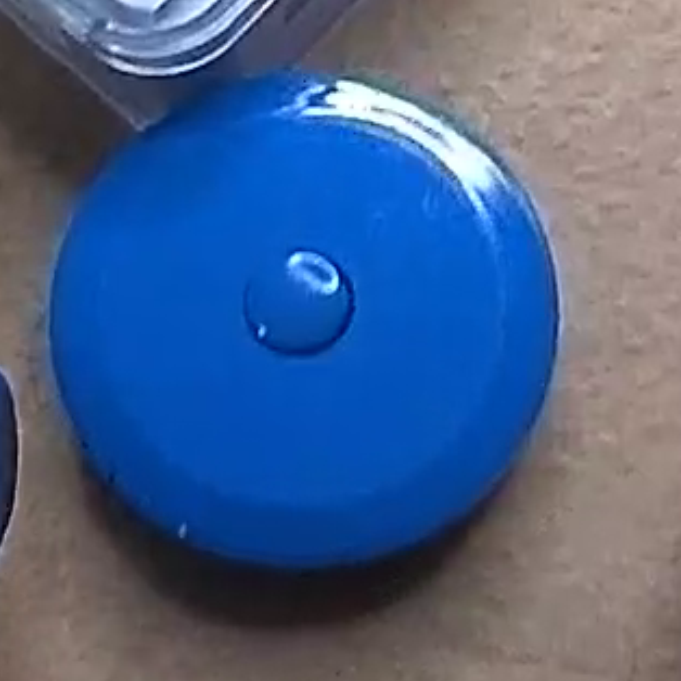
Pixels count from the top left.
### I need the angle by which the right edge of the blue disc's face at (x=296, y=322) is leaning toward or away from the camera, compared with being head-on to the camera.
Toward by 5°

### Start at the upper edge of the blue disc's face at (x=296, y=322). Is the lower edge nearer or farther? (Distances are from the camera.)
Nearer

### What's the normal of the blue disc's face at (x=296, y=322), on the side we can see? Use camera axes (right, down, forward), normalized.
x=-0.05, y=-0.20, z=-0.98

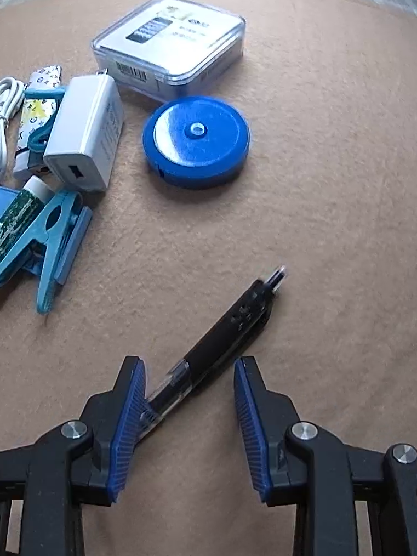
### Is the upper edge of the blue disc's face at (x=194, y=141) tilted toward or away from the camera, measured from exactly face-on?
Away

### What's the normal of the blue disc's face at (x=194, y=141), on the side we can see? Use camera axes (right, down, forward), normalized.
x=0.00, y=-0.20, z=-0.98

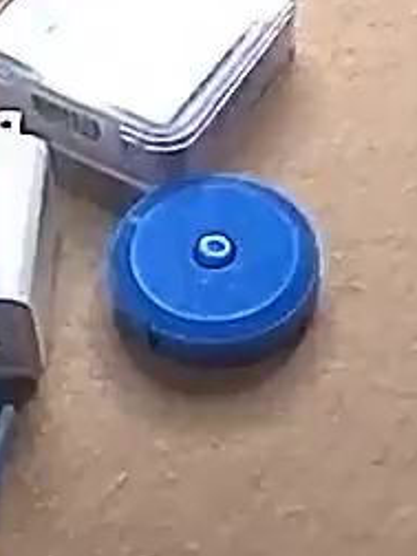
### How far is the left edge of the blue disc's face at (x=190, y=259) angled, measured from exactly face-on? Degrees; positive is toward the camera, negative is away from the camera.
-4

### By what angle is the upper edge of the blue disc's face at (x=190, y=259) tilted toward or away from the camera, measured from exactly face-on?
Away by 33°

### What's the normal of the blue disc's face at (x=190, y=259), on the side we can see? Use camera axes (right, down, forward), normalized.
x=-0.04, y=-0.54, z=-0.84

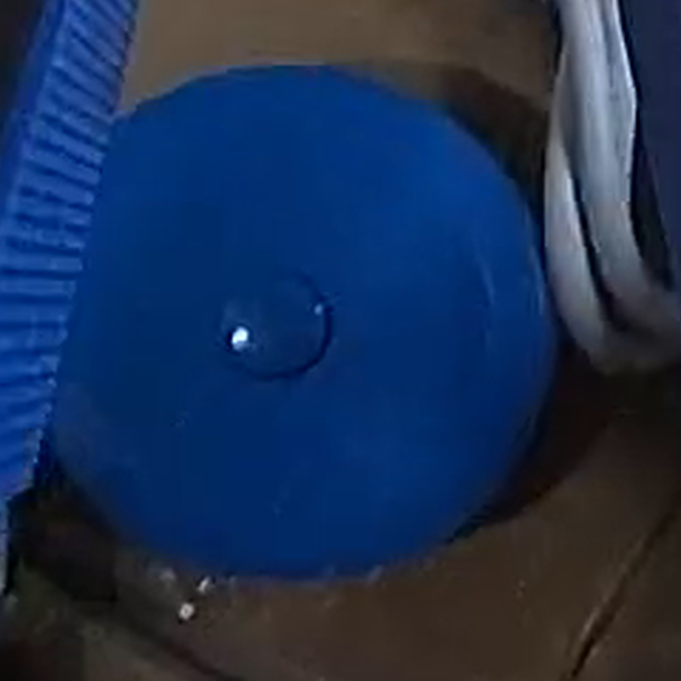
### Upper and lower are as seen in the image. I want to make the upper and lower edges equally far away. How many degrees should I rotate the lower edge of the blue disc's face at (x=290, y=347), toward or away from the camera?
Turn it toward the camera by 1°

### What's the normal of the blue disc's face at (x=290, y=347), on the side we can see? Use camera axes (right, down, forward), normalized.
x=-0.14, y=0.02, z=-0.99

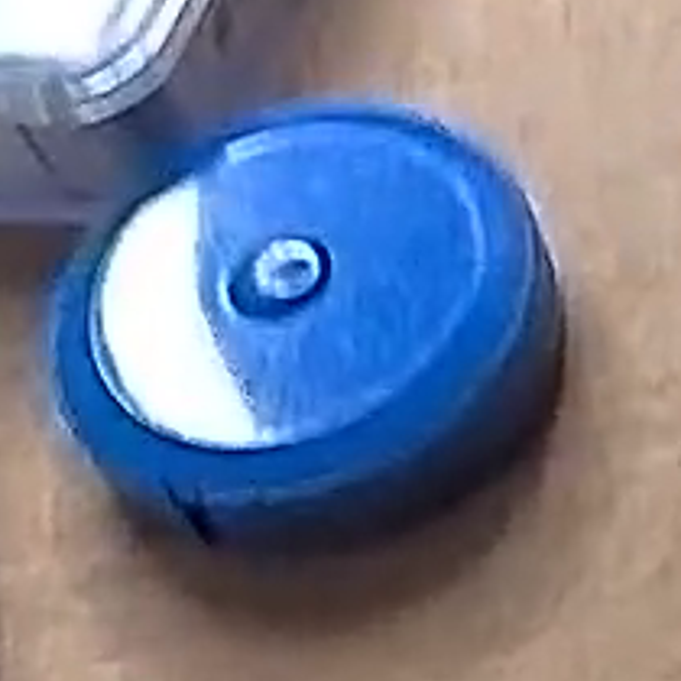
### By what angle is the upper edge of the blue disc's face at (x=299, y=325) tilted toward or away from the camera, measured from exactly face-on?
Away by 36°

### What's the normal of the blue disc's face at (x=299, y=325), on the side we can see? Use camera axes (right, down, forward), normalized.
x=-0.28, y=-0.56, z=-0.78

